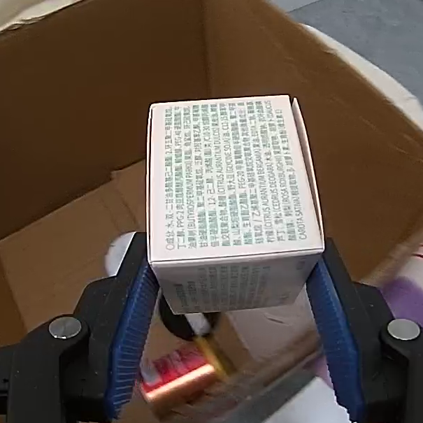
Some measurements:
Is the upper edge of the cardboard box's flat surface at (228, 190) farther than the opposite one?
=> Yep
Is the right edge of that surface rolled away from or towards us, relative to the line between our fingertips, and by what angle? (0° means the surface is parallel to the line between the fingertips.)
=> Away from us by 2°
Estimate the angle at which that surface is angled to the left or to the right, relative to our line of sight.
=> To the right by 2°
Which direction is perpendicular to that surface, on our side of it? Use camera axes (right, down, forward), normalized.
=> [0.00, -0.45, -0.89]
